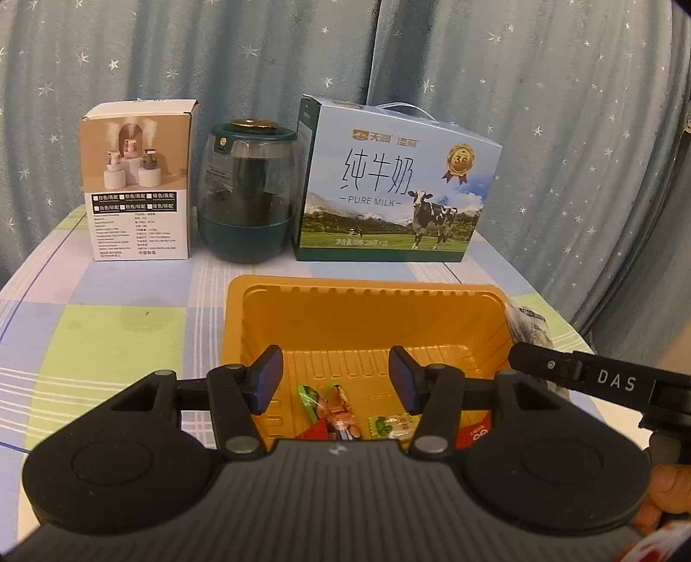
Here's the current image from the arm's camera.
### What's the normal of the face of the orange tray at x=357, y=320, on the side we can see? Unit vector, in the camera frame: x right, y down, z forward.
x=0.23, y=0.45, z=-0.86

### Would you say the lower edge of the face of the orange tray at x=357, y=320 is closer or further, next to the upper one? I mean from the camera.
further

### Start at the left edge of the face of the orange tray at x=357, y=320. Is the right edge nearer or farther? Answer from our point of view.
farther

